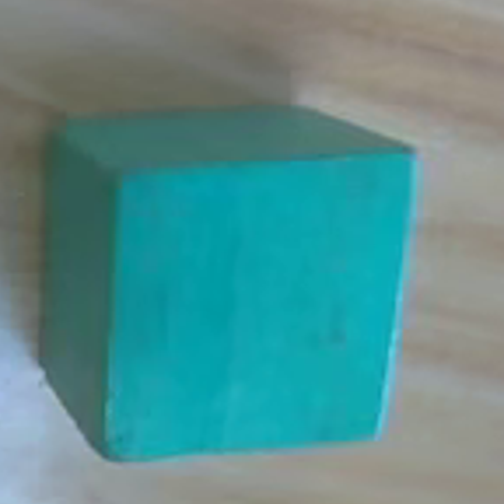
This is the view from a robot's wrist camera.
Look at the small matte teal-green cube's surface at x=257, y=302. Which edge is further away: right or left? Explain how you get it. Normal (right, down, forward): x=0.36, y=0.22, z=-0.90
Result: Right.
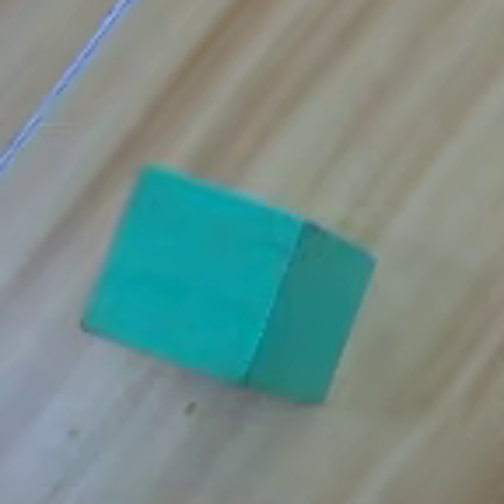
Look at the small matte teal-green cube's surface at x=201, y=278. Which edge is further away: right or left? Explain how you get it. Normal (right, down, forward): x=-0.44, y=-0.22, z=-0.87
Result: Left.
